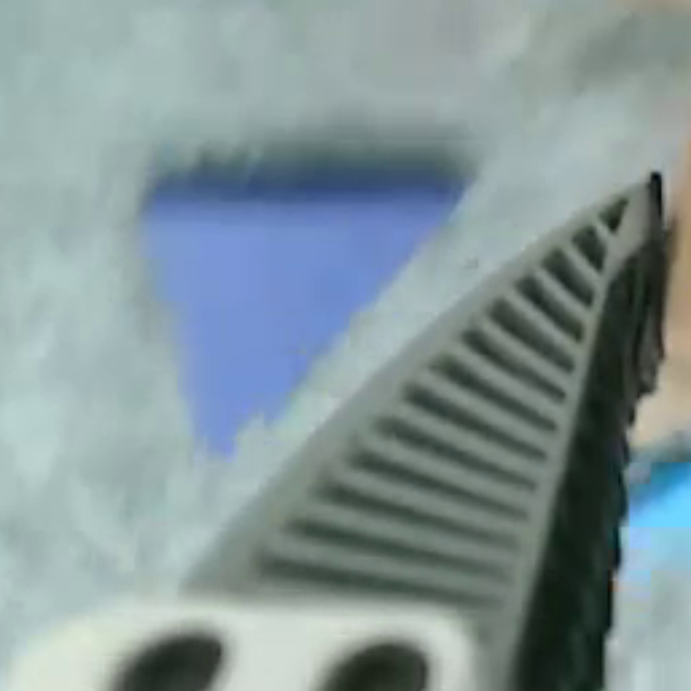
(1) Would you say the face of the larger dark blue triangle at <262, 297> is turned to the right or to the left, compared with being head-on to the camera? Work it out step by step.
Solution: Normal (right, down, forward): x=-0.36, y=0.65, z=-0.67
Result: left
